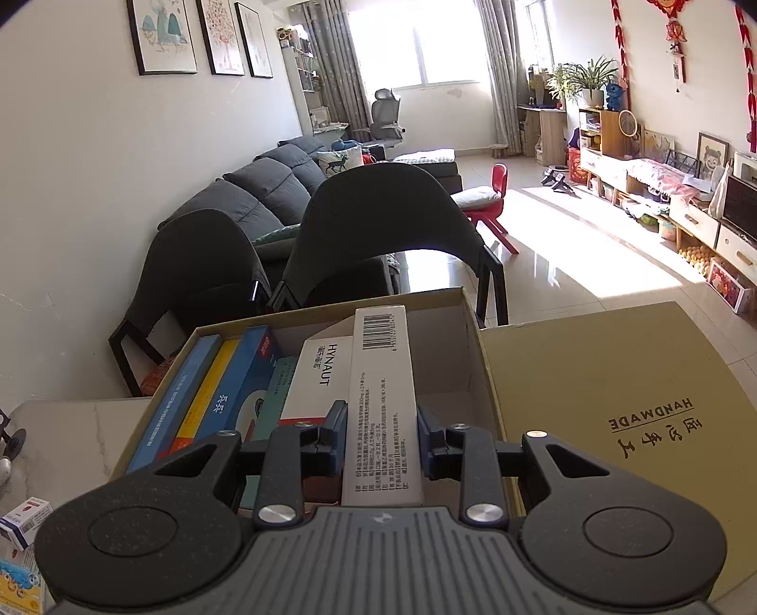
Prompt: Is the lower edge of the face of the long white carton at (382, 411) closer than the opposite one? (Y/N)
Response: Y

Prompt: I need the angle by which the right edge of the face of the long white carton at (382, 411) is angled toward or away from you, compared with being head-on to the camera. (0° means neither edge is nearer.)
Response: 6° toward me.

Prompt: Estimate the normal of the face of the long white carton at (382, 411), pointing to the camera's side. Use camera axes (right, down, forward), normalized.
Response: x=-0.09, y=-0.81, z=-0.58

